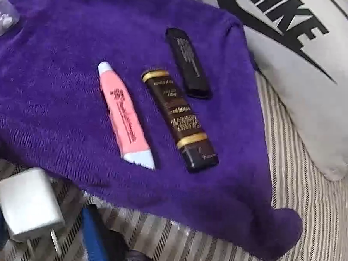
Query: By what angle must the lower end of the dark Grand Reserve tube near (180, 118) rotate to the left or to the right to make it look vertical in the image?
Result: turn it 28° left
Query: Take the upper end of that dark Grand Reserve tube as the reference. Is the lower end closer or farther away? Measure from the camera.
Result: closer
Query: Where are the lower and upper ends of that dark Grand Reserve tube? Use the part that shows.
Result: (205, 170) and (151, 68)
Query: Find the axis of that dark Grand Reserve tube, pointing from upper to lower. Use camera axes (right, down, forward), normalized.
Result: (0.41, 0.82, -0.41)
